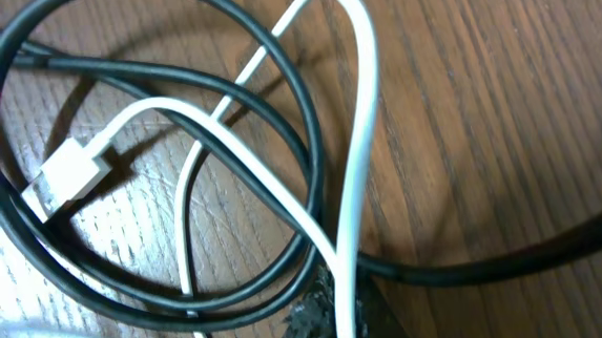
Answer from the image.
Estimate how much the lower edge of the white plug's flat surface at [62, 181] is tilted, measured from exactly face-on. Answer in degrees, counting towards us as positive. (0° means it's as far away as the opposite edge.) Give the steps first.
Normal (right, down, forward): (-0.10, -0.05, -0.99)
Result: 2

